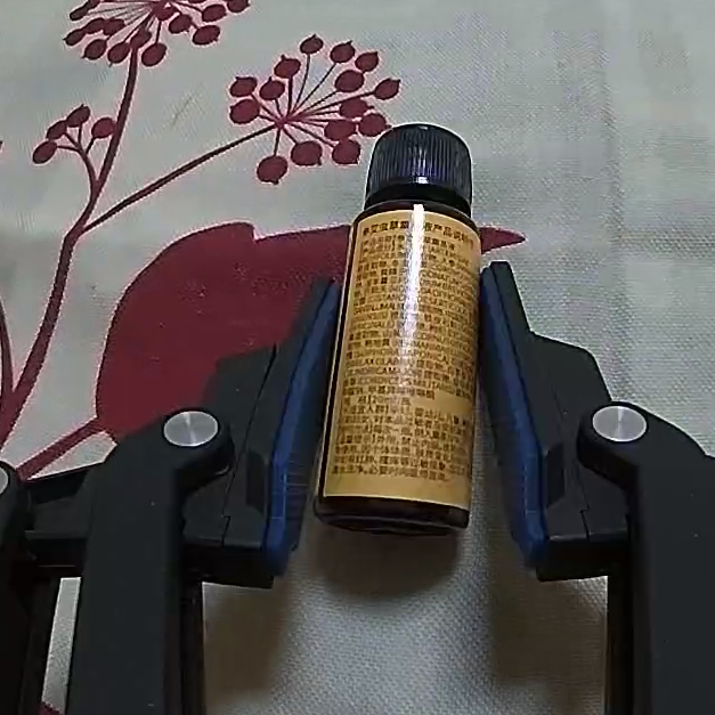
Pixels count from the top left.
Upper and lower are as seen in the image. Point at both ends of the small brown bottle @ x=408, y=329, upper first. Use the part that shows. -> x=420, y=124 and x=395, y=532
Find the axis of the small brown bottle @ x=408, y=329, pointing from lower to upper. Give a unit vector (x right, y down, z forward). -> x=0.09, y=-0.94, z=0.34
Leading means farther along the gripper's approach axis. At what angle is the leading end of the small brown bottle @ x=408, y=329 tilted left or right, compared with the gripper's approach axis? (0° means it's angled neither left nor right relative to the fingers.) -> 4 deg right
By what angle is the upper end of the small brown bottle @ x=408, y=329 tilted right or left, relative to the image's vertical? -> 4 deg right
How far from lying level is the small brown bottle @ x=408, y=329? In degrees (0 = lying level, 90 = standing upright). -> 1 deg
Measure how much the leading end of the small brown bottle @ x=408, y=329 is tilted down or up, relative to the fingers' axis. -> 35 deg up
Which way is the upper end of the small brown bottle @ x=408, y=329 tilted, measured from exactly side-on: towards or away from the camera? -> away from the camera
